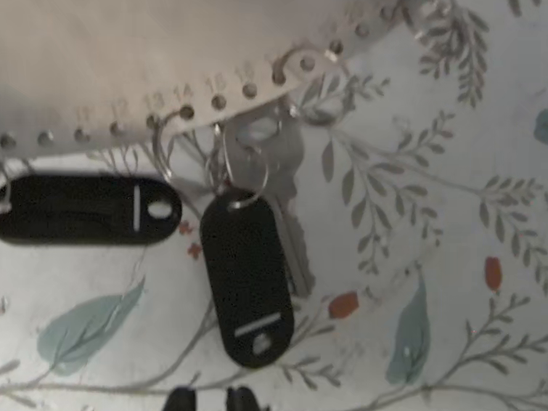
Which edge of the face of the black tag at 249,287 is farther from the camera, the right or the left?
Right.
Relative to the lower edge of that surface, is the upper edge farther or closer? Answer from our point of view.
Closer.
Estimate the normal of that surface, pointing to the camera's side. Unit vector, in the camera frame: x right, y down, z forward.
[0.35, 0.15, -0.92]
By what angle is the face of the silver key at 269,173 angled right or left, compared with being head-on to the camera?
Right by 16°.
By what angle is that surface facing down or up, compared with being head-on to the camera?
Down by 2°.
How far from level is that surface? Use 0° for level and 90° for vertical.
0°.
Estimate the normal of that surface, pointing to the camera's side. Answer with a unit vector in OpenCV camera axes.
[0.28, 0.09, -0.96]
